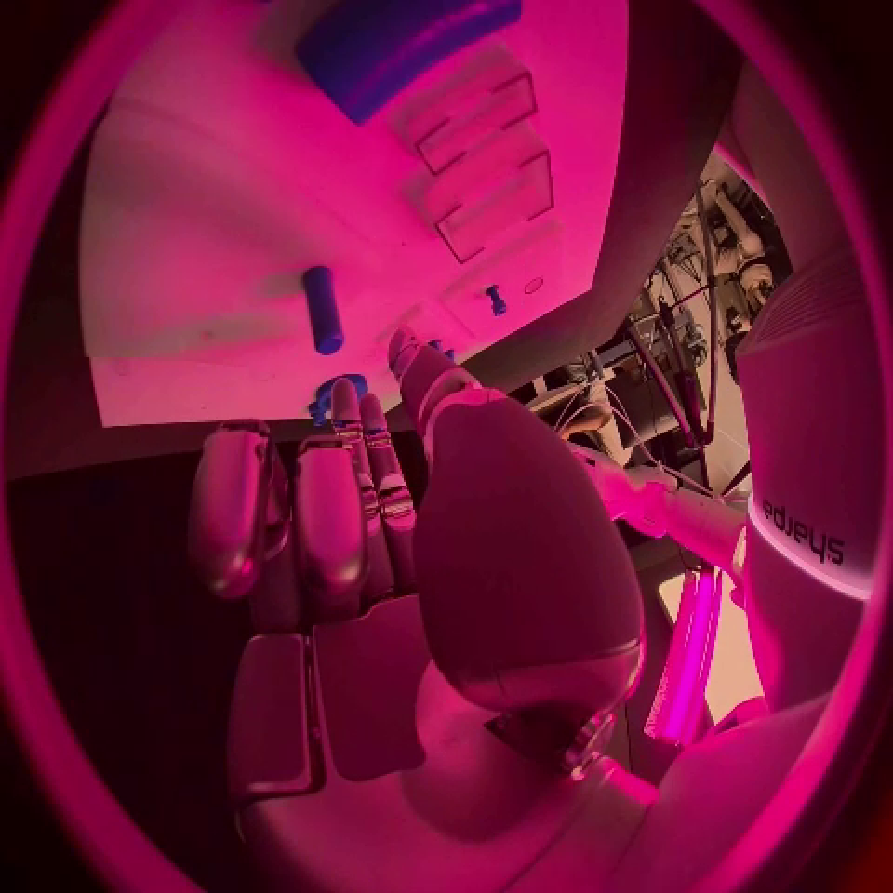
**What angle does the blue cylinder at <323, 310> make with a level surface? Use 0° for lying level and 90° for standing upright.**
86 deg.

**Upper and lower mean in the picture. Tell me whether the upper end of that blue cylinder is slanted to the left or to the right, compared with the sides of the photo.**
Left.

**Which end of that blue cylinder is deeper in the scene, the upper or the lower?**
Upper.

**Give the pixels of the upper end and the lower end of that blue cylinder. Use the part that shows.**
<315, 266> and <333, 353>

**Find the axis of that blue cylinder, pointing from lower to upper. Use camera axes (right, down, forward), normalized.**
x=-0.39, y=-0.91, z=0.12

